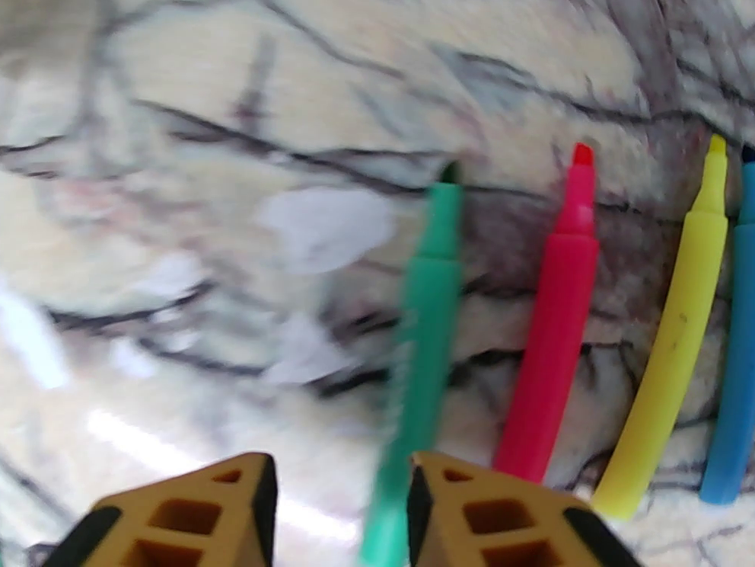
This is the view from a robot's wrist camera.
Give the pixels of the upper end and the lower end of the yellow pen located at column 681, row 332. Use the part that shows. column 716, row 135 and column 608, row 516
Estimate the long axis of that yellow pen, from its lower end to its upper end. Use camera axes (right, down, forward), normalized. [0.30, -0.95, -0.03]
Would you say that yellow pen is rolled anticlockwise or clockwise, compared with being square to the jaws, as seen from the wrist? Clockwise
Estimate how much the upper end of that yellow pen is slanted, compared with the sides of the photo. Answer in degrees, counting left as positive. -16
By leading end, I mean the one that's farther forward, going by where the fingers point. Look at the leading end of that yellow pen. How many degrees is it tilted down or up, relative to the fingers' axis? 55° up
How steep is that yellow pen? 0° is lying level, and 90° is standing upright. 1°
